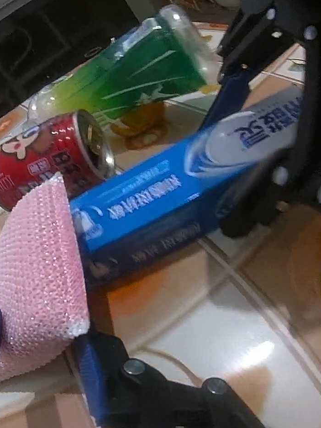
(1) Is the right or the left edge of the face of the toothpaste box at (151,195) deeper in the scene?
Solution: Left
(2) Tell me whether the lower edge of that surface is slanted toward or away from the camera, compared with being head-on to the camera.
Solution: Toward
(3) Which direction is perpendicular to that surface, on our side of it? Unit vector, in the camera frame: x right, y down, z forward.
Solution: x=-0.18, y=-0.53, z=-0.83
